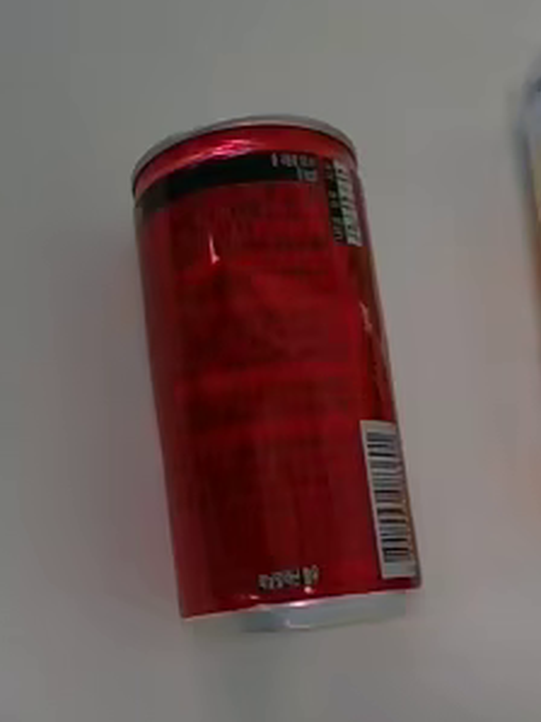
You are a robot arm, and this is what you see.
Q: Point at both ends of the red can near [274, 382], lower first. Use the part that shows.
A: [302, 627] and [244, 119]
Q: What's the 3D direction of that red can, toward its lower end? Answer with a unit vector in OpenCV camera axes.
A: (0.11, 0.96, -0.27)
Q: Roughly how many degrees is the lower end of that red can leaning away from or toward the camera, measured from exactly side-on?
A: 15° toward
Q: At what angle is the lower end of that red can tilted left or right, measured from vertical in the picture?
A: 7° right
